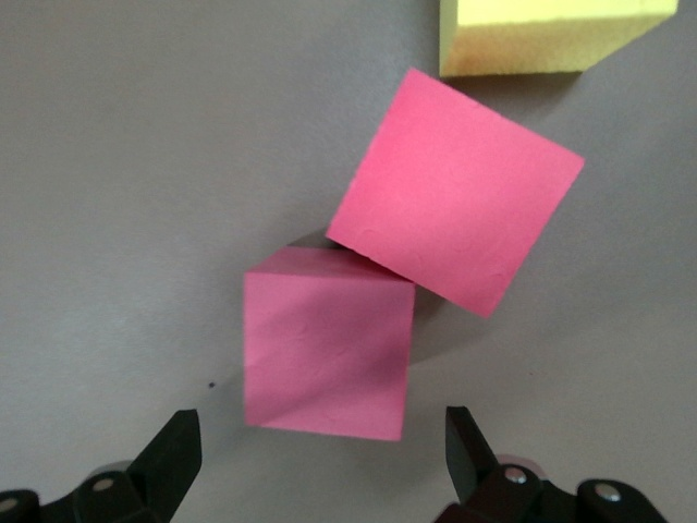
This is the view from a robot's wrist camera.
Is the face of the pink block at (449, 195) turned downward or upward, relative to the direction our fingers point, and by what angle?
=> down by 3 deg
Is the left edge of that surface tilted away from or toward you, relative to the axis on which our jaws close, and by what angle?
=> away by 7 deg
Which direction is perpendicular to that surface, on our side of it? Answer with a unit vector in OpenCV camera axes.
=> [-0.11, 0.17, -0.98]
